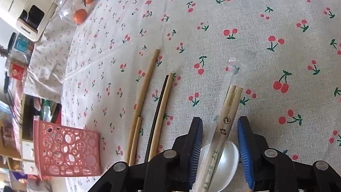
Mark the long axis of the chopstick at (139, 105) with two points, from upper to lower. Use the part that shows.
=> (158, 49) and (126, 162)
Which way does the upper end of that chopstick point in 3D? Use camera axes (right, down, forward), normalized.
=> x=0.29, y=-0.95, z=0.07
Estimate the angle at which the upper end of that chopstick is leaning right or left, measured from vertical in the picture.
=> Right by 16 deg
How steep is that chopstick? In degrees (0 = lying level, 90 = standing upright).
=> 3 deg
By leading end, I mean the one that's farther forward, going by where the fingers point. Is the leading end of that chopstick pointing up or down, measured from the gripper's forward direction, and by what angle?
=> Up by 61 deg
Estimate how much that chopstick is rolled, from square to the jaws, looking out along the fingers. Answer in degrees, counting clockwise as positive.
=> 16
